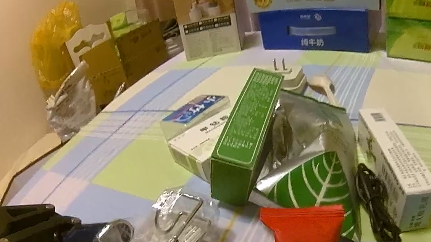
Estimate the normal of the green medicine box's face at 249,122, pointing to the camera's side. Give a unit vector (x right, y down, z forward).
x=0.04, y=-0.69, z=-0.72
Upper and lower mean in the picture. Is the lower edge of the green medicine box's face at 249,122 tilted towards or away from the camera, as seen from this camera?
towards the camera
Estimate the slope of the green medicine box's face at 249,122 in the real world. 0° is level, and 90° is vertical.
25°
